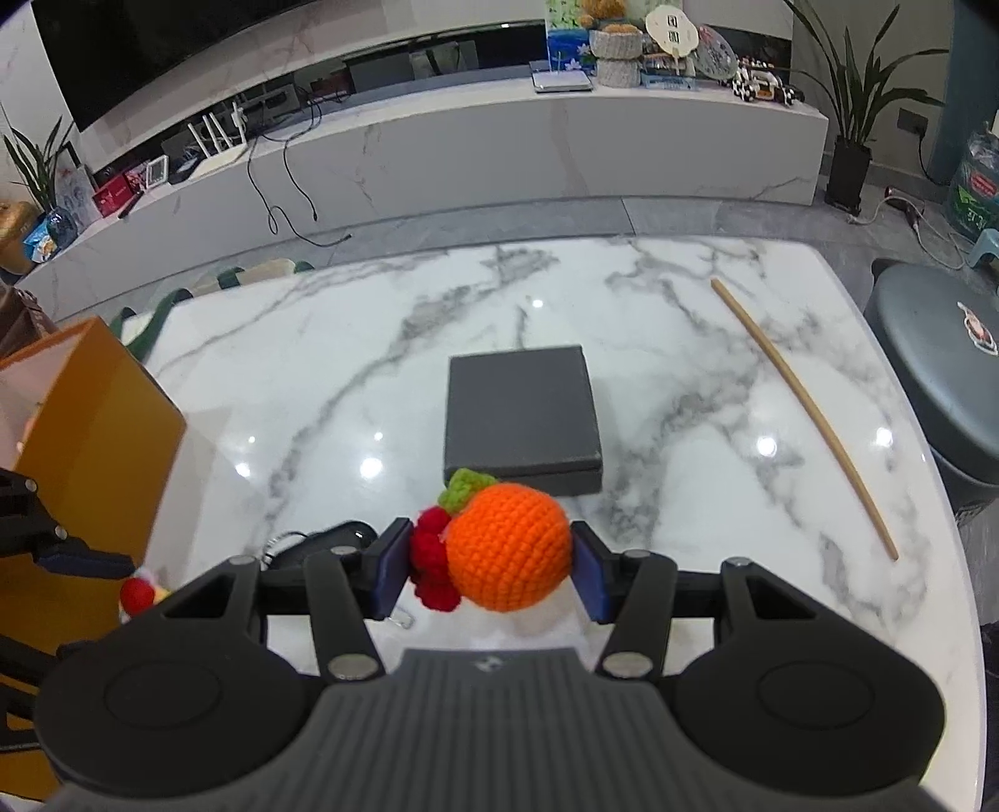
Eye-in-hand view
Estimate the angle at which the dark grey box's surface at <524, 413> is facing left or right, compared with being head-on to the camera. Left by 5°
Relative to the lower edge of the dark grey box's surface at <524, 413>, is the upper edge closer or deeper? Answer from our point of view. Deeper
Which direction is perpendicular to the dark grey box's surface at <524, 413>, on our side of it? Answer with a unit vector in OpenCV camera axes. [-0.12, -0.60, -0.79]
